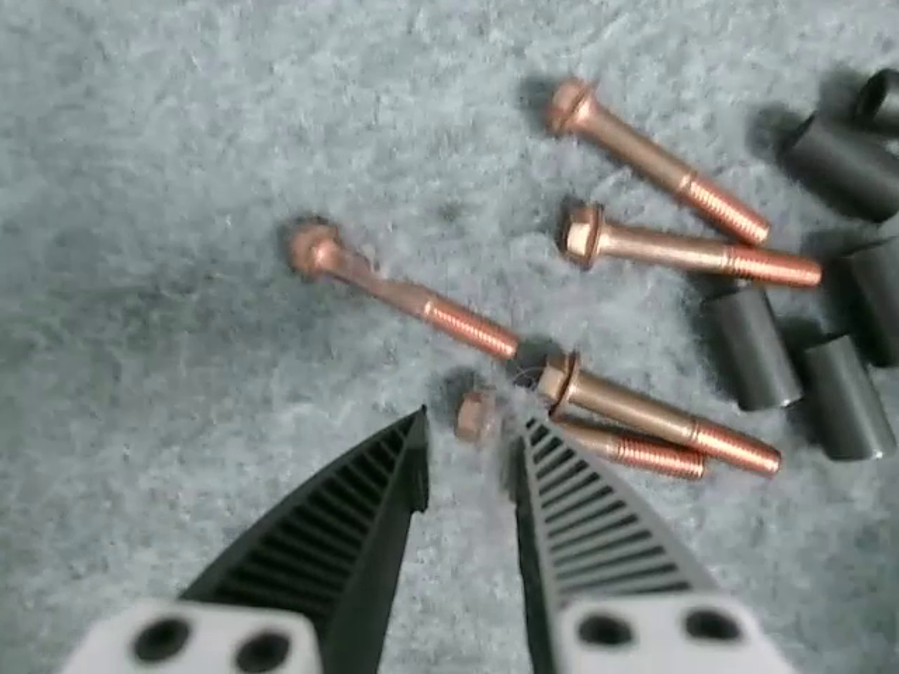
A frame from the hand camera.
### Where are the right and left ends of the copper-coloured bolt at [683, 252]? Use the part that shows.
[821, 277] and [562, 230]

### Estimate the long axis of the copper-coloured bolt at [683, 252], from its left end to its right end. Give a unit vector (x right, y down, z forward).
x=0.98, y=0.18, z=-0.02

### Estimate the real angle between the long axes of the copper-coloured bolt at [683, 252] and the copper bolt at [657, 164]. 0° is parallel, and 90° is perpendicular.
24 degrees

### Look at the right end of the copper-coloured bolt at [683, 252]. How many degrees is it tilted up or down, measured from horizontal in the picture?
down by 10 degrees

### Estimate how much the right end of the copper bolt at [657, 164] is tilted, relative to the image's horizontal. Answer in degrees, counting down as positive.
34

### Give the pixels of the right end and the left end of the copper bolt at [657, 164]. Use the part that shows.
[766, 237] and [554, 94]

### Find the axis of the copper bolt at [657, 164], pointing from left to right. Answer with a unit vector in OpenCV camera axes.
x=0.82, y=0.57, z=-0.02

